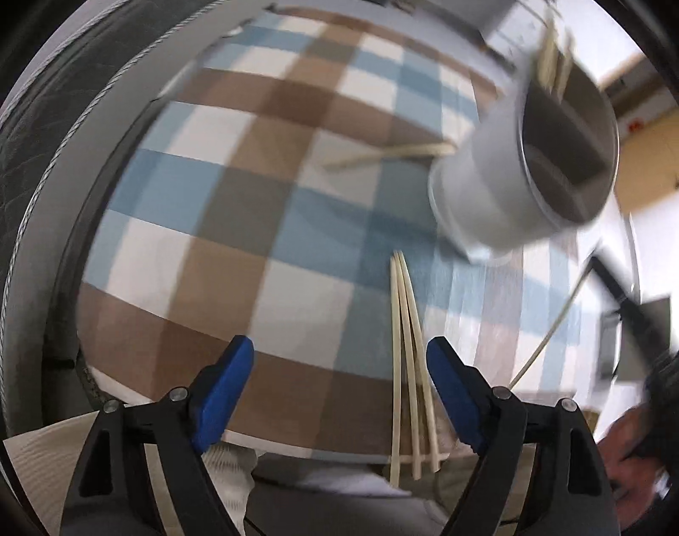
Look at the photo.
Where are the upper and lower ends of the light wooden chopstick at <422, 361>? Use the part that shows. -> <400, 251> and <435, 472>
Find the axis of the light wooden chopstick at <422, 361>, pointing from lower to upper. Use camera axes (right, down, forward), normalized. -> [-0.19, -0.96, 0.19]
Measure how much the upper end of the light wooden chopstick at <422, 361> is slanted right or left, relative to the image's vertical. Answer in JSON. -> {"direction": "left", "degrees": 9}
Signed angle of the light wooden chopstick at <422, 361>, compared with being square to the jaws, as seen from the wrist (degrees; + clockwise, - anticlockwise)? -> -12
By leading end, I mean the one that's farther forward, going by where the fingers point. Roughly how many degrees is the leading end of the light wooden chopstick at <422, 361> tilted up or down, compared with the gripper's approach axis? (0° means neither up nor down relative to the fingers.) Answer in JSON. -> {"direction": "up", "degrees": 65}
